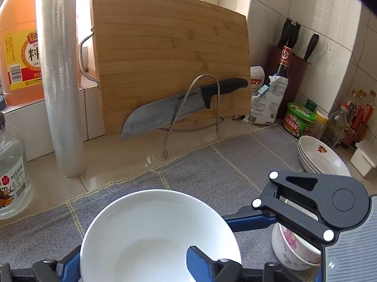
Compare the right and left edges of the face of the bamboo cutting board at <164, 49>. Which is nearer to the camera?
The left edge

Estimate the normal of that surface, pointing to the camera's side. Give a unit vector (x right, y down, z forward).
x=0.62, y=0.21, z=-0.76

